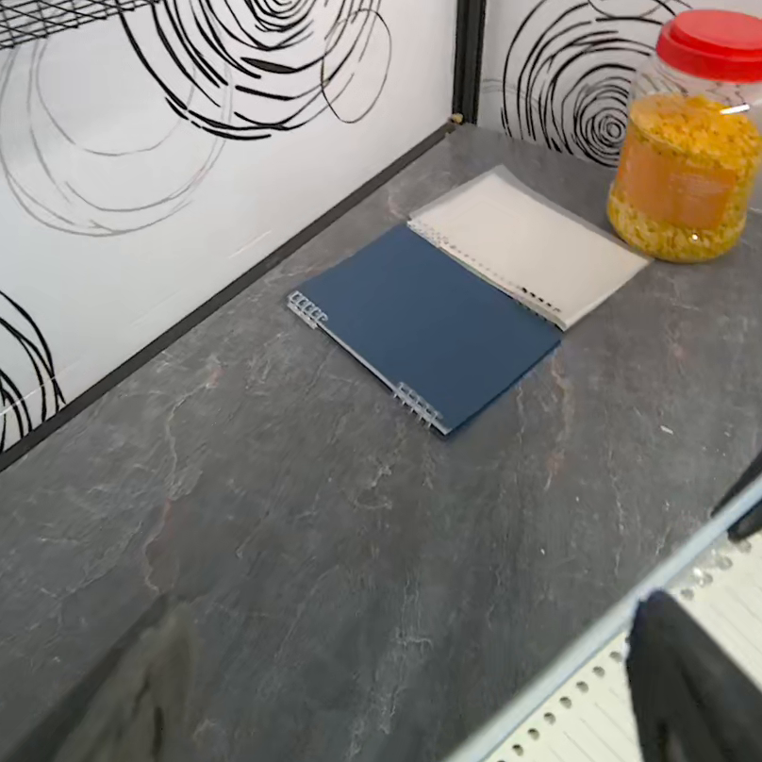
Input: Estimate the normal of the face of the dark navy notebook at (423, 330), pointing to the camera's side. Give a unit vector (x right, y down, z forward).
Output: (-0.02, -0.66, -0.75)
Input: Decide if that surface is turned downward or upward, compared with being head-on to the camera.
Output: Up
